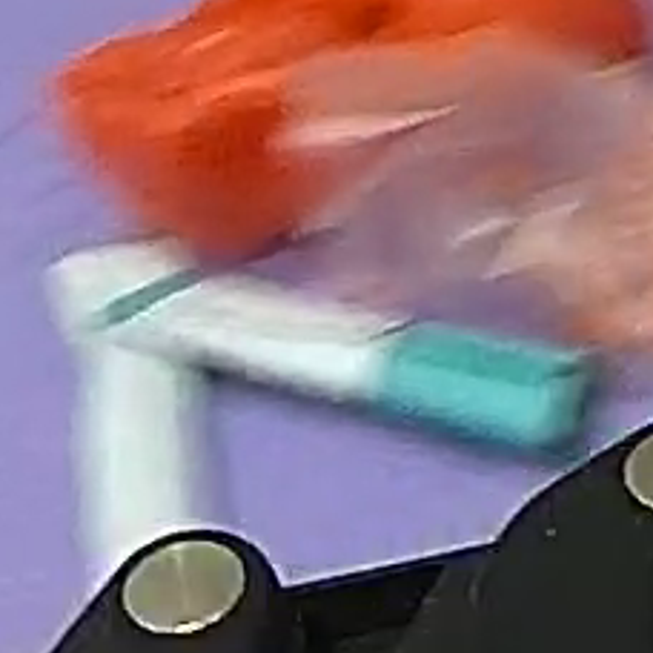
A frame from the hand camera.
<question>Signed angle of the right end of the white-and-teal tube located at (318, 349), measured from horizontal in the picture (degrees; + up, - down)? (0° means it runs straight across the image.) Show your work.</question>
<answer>Ends: right (589, 418); left (54, 264)
Result: -16</answer>
